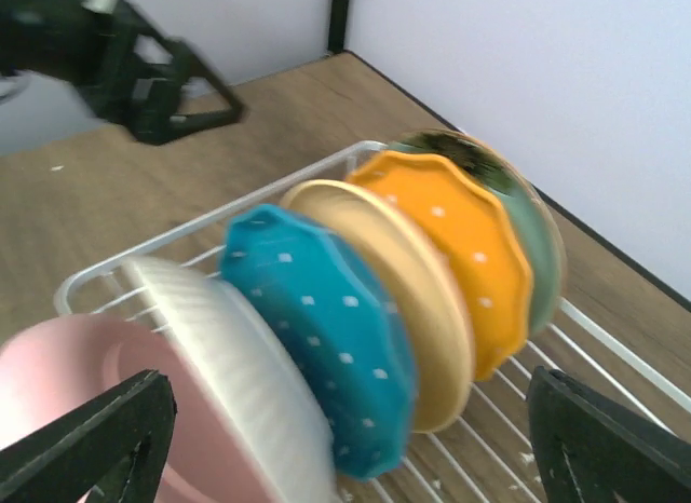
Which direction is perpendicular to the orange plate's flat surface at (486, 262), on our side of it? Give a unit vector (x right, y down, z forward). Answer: [-0.75, 0.15, -0.65]
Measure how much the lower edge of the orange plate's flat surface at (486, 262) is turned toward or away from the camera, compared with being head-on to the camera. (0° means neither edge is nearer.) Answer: Away by 11°
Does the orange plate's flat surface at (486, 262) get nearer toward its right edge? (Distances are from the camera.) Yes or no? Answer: Yes
